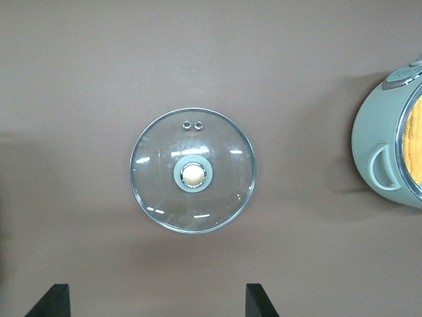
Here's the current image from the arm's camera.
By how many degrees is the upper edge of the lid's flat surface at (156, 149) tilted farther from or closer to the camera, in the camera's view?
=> closer by 2°
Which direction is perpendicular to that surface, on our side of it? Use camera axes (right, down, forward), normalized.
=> x=0.10, y=0.07, z=-0.99
